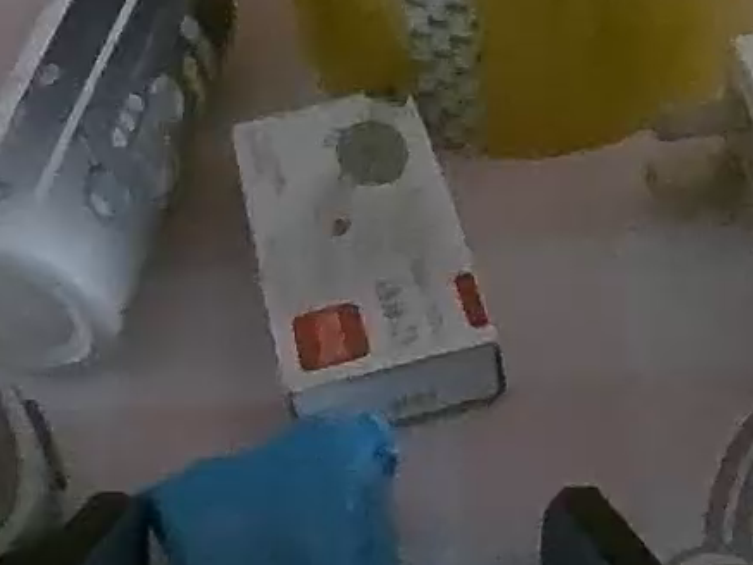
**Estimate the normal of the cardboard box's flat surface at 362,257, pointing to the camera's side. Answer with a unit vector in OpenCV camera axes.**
[-0.10, -0.57, -0.81]

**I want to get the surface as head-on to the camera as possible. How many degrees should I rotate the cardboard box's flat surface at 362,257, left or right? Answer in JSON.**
{"turn": "right", "degrees": 7}

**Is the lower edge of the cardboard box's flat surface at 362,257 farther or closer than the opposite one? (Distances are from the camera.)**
Closer

